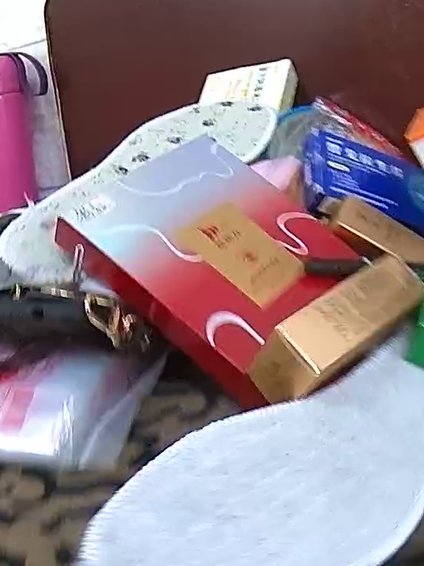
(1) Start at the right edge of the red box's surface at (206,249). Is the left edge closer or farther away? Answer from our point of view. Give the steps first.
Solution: Normal (right, down, forward): [0.28, -0.60, -0.75]
Result: Closer
